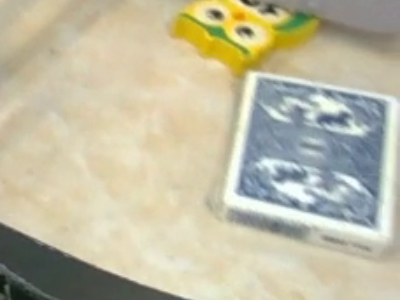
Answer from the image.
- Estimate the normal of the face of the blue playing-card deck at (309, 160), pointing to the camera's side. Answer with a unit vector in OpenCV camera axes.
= x=0.16, y=-0.54, z=-0.83
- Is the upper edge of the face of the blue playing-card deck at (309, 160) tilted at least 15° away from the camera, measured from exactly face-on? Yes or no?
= yes
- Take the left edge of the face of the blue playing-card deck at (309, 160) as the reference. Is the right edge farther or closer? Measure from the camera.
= farther
